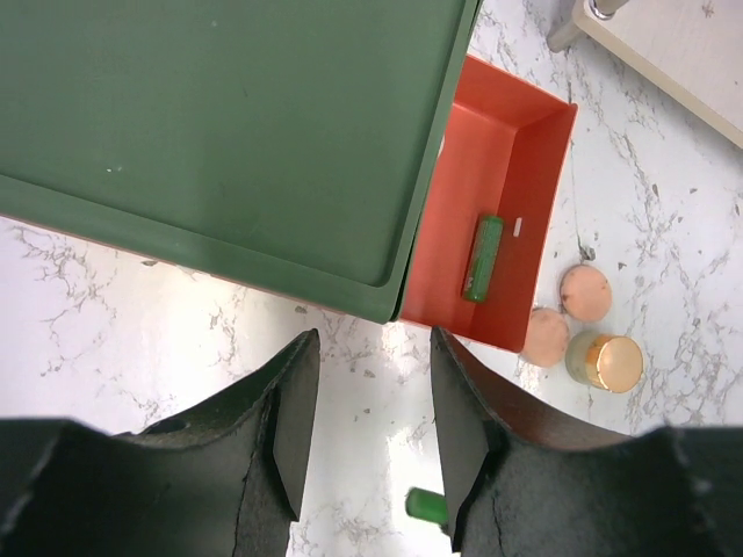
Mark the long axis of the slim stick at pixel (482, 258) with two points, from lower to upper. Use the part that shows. (472, 301) and (492, 215)
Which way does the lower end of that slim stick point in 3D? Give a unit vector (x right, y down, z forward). (-0.24, 0.97, -0.05)
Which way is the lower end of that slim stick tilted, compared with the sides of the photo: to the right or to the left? To the left.
